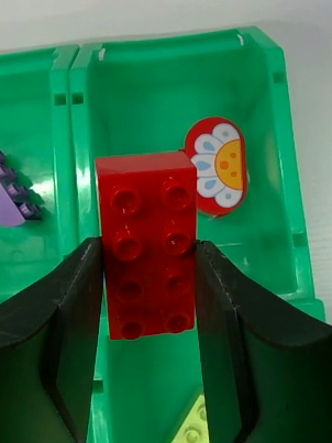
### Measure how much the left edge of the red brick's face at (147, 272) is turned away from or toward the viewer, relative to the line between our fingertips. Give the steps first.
Normal (right, down, forward): (0.10, 0.40, -0.91)
Line between the fingertips: (1.00, -0.01, 0.02)
Result: 4 deg toward the viewer

